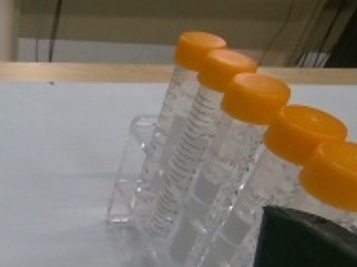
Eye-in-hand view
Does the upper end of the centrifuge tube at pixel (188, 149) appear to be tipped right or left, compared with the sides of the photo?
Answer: right
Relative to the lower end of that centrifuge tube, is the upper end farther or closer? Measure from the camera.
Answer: closer
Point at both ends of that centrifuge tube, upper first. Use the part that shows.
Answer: (226, 49) and (154, 238)
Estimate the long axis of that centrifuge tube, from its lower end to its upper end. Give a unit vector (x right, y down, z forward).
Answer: x=0.27, y=-0.86, z=-0.43
